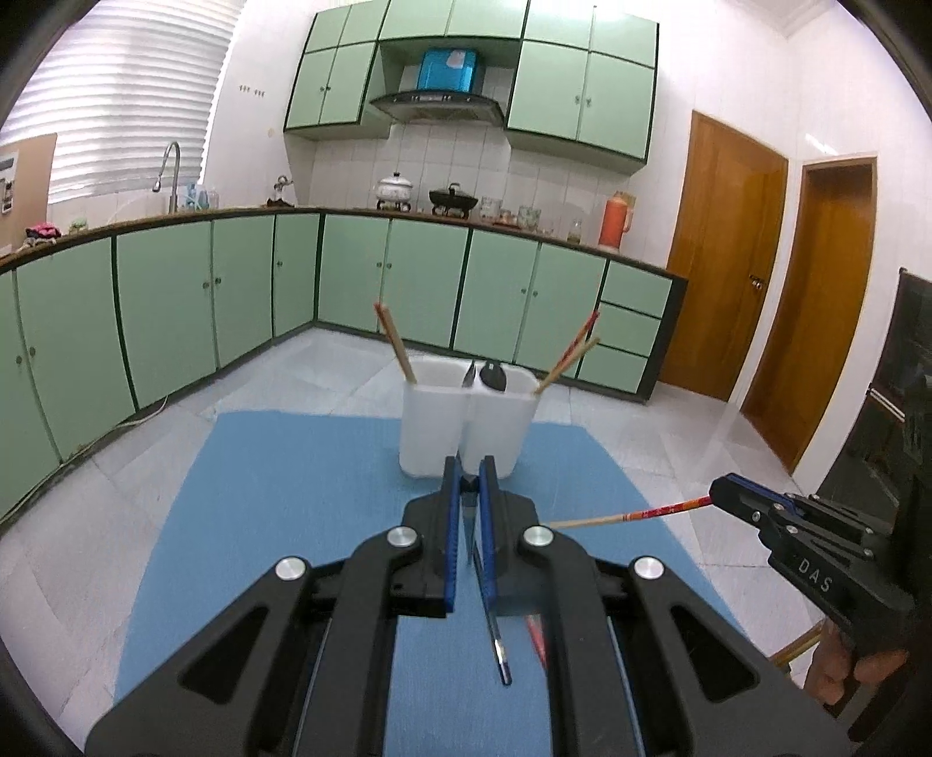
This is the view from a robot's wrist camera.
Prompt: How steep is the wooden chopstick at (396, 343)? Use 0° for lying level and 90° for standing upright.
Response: 60 degrees.

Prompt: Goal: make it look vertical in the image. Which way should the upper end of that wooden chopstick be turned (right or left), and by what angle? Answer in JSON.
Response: {"turn": "right", "degrees": 23}

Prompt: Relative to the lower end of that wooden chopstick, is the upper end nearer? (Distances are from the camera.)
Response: Yes.

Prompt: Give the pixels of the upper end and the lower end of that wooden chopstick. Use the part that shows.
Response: (379, 301) and (414, 384)

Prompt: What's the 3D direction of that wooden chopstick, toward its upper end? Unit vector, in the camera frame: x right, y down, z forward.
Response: x=-0.18, y=-0.67, z=-0.72

